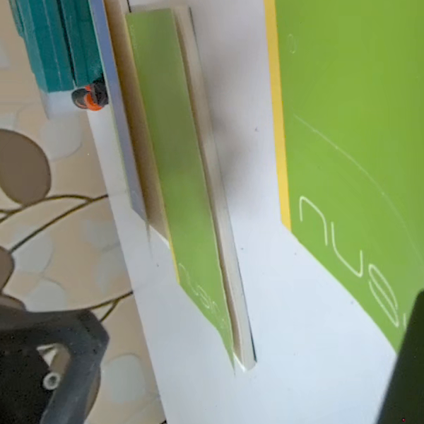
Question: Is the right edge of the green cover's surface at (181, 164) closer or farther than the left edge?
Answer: closer

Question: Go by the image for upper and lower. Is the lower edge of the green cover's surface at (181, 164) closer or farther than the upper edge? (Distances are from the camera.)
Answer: farther

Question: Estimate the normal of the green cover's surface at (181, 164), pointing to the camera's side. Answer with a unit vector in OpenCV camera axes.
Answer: (-0.90, 0.34, -0.26)

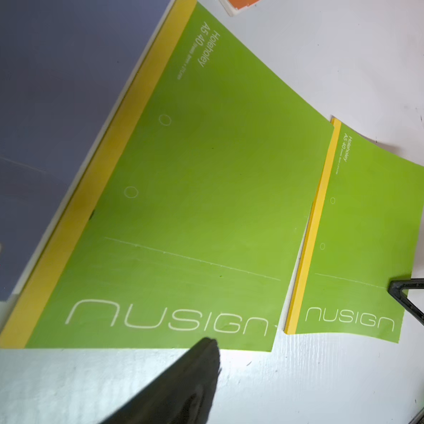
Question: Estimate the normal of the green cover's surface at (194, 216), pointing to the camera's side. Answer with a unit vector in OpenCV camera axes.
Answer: (0.30, 0.02, -0.95)

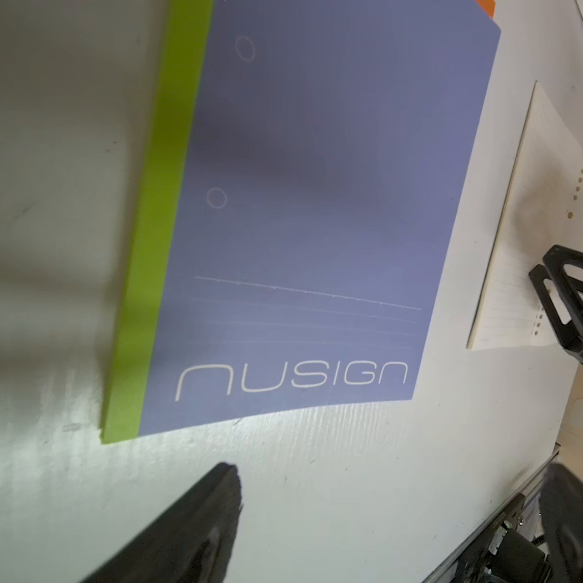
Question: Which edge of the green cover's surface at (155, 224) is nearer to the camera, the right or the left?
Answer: left

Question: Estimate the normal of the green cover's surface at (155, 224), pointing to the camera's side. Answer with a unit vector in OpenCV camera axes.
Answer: (0.50, 0.25, -0.83)

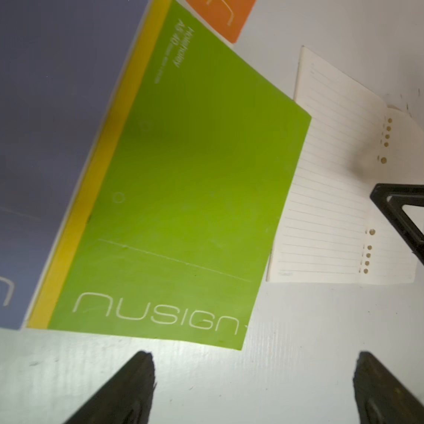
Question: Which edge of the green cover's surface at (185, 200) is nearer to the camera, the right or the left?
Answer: left

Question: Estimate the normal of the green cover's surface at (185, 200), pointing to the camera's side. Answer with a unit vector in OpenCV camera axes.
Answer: (0.39, 0.07, -0.92)

